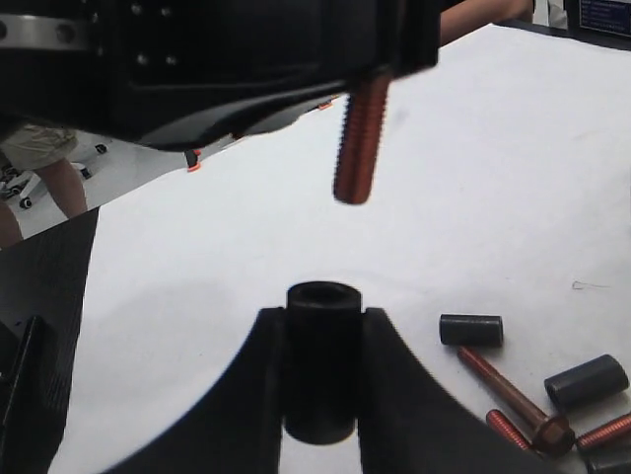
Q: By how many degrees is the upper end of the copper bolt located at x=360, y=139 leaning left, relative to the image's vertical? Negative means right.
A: -8
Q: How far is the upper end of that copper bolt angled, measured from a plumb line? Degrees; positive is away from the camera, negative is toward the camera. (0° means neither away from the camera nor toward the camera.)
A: 19
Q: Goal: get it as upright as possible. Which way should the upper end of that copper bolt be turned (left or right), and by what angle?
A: turn it left by 26°
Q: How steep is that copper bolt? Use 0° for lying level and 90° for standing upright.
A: 59°
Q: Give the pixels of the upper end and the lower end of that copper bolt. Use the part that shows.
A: x=369, y=71 and x=351, y=204
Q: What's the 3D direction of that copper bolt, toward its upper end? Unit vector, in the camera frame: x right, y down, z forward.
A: x=0.11, y=-0.95, z=-0.30
